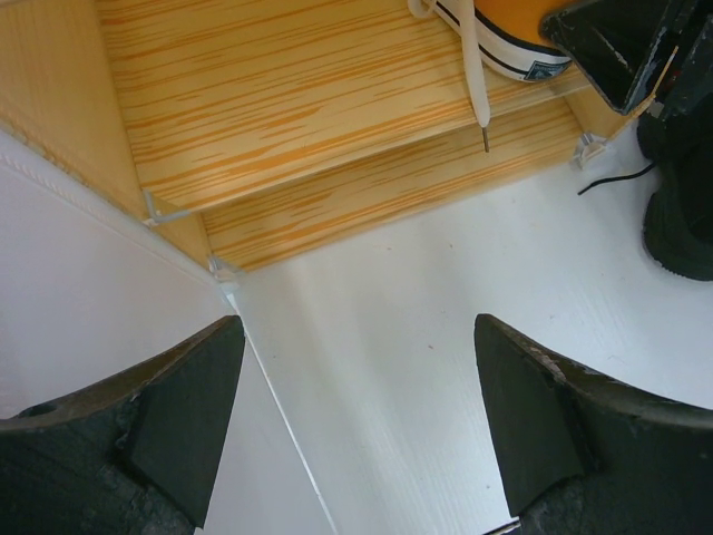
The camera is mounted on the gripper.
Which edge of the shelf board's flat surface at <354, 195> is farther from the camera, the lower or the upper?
Upper.
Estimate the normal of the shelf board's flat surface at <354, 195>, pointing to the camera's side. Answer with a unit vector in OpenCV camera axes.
x=0.03, y=-0.17, z=-0.98
